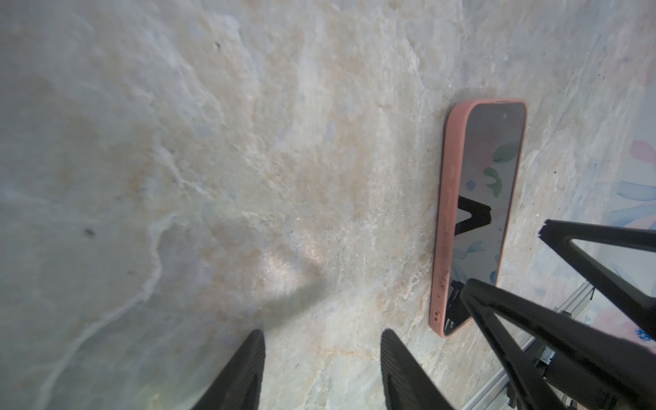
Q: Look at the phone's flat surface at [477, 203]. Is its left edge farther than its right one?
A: no
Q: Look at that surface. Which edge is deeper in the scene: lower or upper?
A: the lower edge
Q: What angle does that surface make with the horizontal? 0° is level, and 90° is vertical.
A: 2°
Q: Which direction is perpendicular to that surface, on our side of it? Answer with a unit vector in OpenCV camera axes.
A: [0.49, 0.22, -0.84]
